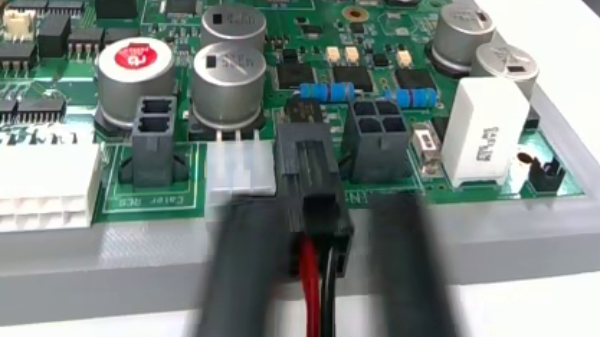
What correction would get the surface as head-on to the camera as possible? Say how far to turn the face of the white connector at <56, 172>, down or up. Turn it down by 49 deg
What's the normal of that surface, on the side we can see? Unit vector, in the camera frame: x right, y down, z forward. (0.07, -0.74, -0.67)
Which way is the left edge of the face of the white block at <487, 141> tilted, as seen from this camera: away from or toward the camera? Toward
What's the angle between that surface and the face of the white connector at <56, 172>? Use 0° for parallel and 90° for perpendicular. 89 deg
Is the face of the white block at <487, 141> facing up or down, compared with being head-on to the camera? Down
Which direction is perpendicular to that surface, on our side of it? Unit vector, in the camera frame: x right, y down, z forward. (0.13, 0.66, -0.74)
